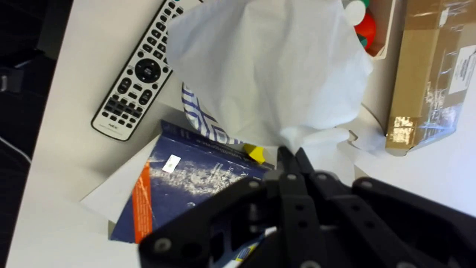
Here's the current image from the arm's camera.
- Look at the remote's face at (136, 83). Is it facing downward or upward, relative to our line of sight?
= Downward
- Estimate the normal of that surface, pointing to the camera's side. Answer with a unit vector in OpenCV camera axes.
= [0.29, 0.41, -0.86]
